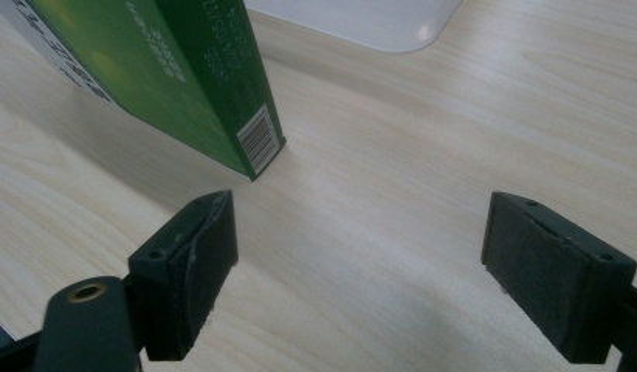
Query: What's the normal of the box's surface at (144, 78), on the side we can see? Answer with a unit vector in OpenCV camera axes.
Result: (-0.52, 0.76, -0.38)
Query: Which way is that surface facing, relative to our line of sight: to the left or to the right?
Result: Left
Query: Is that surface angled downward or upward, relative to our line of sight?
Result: Down
